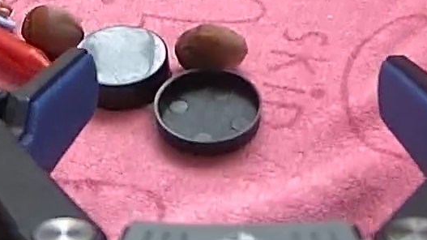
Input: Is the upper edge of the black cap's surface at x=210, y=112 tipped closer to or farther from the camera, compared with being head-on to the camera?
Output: Farther
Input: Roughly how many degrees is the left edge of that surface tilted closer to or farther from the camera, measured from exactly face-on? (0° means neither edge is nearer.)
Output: 4° farther
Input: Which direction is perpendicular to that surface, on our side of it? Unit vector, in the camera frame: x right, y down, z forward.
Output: (-0.04, -0.67, -0.74)
